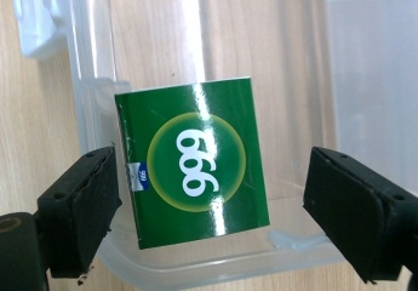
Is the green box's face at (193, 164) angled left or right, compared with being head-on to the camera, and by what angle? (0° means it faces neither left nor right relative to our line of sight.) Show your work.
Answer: Normal (right, down, forward): (0.19, 0.02, -0.98)
Result: 7° right
